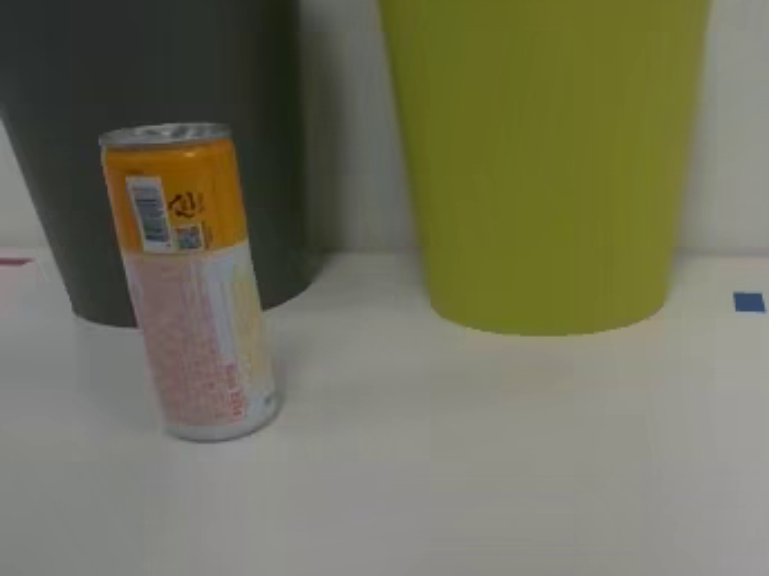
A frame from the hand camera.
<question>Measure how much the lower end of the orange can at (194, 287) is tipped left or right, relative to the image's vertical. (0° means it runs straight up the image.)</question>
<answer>10 degrees right</answer>
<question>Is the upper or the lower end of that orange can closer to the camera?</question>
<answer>the upper end</answer>
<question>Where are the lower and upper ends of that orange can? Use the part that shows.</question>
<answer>(222, 439) and (165, 124)</answer>
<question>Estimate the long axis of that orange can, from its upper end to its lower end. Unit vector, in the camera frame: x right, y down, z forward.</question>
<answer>(0.06, 0.95, 0.31)</answer>
